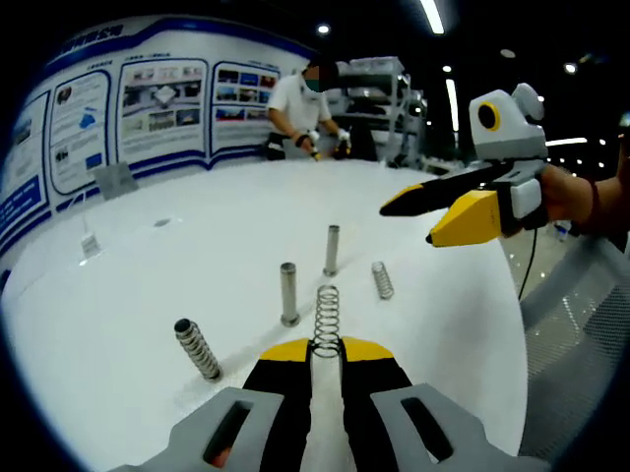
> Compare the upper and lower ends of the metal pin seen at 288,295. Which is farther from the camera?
Lower.
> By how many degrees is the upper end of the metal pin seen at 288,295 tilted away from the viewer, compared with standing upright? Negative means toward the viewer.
-1
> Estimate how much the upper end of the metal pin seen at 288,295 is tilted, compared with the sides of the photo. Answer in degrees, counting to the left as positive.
3
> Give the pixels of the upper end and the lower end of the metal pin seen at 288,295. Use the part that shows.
287,262 and 290,326
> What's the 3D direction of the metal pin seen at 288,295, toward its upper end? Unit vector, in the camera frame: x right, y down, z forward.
x=0.04, y=-0.89, z=-0.46
